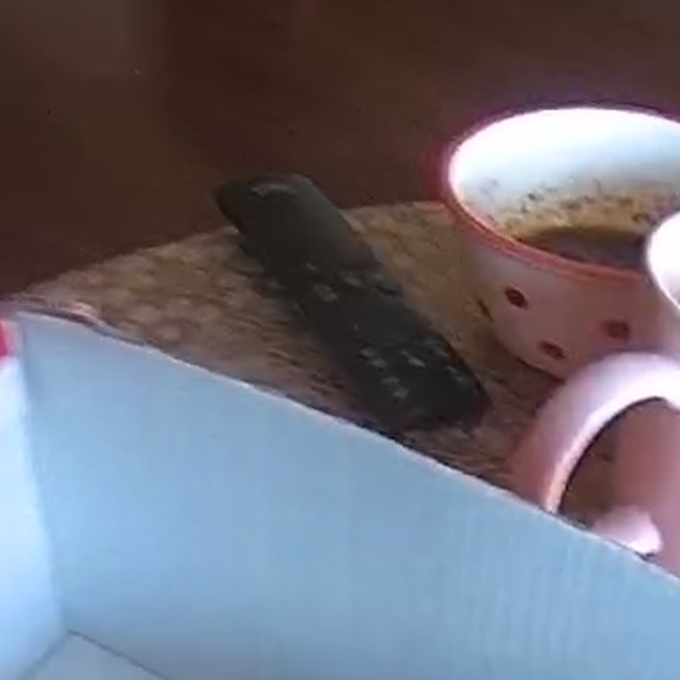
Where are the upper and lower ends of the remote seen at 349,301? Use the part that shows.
243,170 and 452,435
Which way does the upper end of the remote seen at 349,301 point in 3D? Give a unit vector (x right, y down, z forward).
x=-0.40, y=-0.55, z=0.73
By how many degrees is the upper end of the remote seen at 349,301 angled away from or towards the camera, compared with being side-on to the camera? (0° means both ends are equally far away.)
Away by 49°.
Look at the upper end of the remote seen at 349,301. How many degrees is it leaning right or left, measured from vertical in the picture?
Left by 38°.
